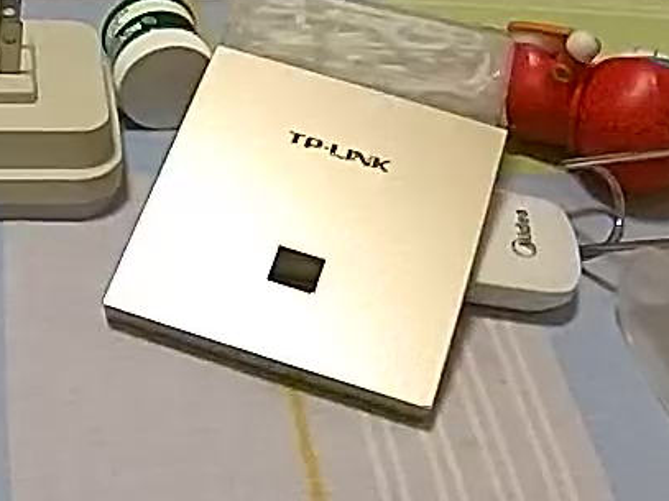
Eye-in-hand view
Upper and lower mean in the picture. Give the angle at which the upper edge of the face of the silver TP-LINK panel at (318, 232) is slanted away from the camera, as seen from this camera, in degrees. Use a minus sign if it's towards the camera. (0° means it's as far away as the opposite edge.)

29

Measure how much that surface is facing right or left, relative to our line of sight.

6° right

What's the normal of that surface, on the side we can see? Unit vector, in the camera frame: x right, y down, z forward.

[0.10, -0.48, -0.87]

